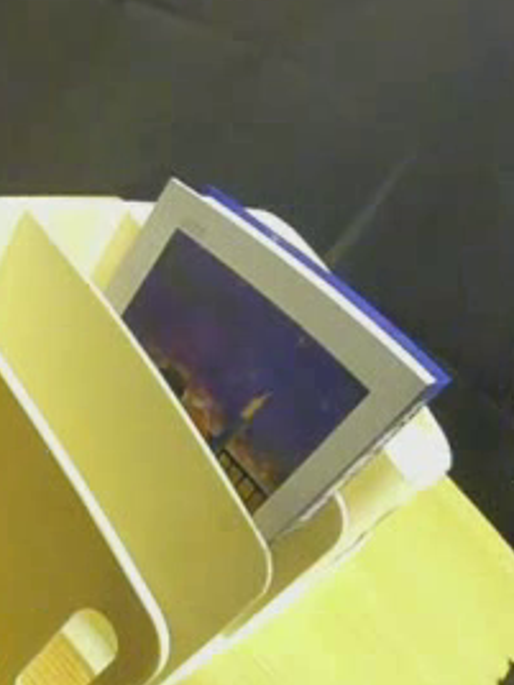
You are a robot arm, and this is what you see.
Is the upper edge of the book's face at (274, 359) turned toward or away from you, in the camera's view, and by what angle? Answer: toward by 3°
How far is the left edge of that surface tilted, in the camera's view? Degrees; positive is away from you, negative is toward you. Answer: 27
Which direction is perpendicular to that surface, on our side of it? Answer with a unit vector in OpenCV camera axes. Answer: (-0.48, 0.03, -0.88)
